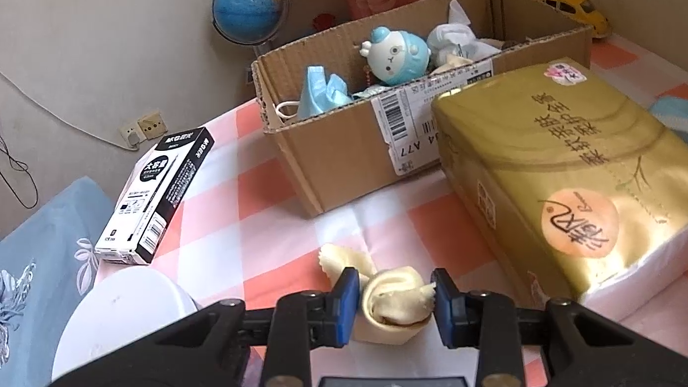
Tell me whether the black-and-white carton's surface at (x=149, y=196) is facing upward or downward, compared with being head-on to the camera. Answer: upward
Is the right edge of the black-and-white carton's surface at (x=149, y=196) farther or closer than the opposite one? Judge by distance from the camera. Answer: closer
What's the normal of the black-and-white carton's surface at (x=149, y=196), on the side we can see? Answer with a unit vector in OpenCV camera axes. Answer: [-0.27, -0.68, -0.68]
